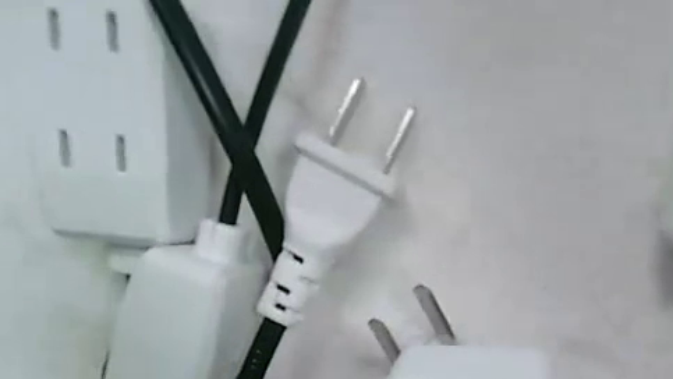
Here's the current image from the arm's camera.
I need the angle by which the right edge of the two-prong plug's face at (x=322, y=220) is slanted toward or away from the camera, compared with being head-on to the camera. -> 11° toward
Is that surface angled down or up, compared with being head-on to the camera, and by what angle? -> 2° down
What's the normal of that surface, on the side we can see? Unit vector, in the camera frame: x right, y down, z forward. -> x=-0.16, y=-0.01, z=-0.99
